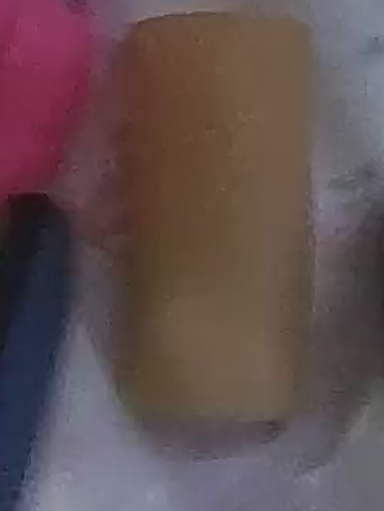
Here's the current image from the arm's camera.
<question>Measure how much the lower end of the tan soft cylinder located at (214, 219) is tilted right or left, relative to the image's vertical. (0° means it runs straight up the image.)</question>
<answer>left by 5 degrees</answer>
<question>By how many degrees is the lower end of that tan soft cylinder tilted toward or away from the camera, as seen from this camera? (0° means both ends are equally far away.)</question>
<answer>away from the camera by 5 degrees</answer>
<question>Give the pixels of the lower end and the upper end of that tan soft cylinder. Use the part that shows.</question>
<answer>(195, 425) and (233, 13)</answer>
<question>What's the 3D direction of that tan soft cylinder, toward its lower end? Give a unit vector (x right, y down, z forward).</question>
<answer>(-0.09, 0.99, 0.12)</answer>
